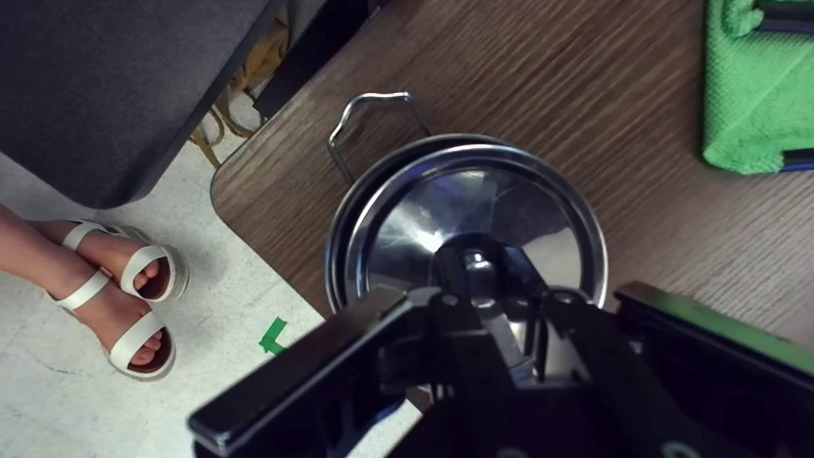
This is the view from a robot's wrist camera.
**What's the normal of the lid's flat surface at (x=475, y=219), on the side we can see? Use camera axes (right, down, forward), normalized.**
x=0.09, y=0.24, z=-0.97

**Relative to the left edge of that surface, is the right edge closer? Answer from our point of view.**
no

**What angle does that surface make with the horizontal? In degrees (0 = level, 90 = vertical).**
2 deg

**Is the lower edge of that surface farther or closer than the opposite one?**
farther

